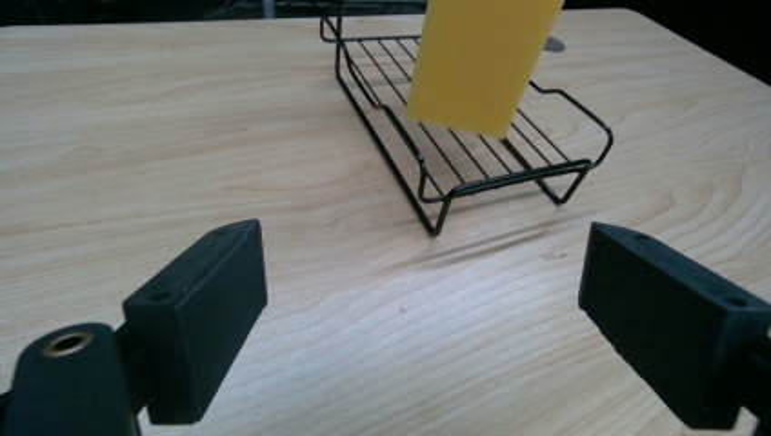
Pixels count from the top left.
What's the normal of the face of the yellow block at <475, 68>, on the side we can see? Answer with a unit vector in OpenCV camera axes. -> [-0.12, 0.73, -0.68]
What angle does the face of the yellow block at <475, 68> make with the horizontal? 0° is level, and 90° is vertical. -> 89 deg
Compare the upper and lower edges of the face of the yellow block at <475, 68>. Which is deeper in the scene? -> lower
